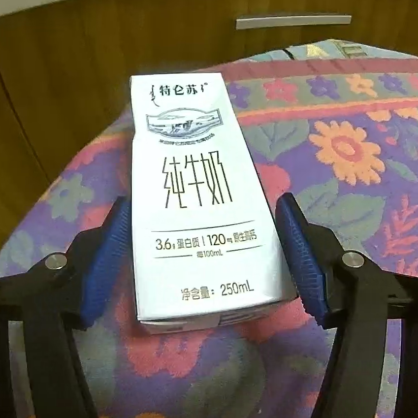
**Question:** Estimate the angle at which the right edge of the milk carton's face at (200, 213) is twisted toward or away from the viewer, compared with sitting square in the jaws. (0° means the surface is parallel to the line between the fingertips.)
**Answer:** away by 2°

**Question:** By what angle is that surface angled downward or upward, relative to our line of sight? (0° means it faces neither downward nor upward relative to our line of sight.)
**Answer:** up by 31°

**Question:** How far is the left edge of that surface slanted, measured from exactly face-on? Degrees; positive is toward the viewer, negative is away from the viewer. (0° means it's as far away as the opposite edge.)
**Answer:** 2

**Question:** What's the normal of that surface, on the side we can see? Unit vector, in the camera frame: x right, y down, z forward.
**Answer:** (0.06, -0.52, -0.85)

